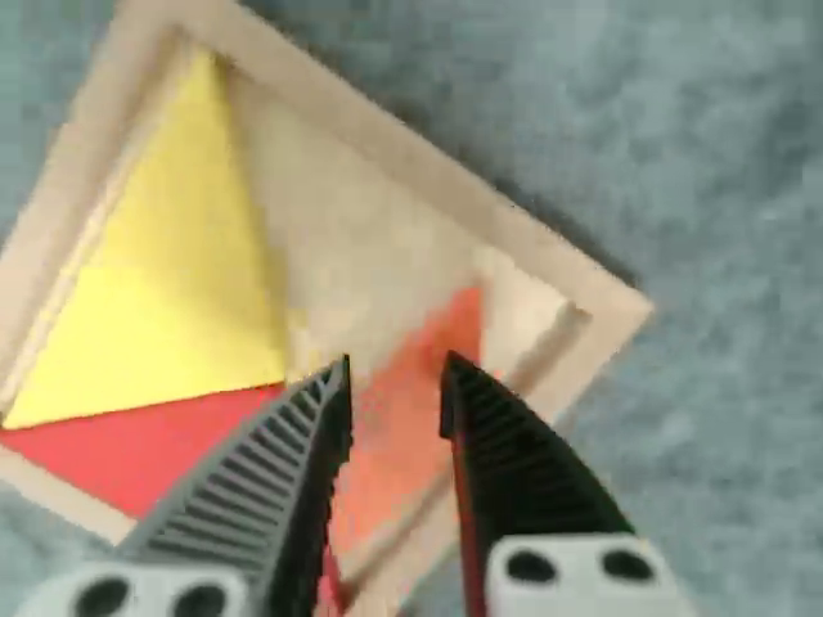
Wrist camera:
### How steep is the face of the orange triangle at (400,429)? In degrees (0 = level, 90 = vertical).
2°

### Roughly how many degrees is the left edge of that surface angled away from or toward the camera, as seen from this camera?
Away from the camera by 3°

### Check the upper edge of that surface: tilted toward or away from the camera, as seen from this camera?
Toward the camera

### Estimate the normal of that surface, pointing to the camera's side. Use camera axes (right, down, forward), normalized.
x=-0.03, y=0.30, z=-0.95

